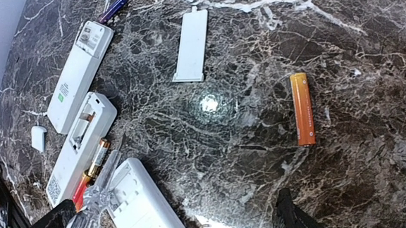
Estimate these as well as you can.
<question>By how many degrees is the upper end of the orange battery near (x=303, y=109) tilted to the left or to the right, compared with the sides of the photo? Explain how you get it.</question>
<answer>Ends: upper (x=297, y=73); lower (x=307, y=145)
Result: 8° left</answer>
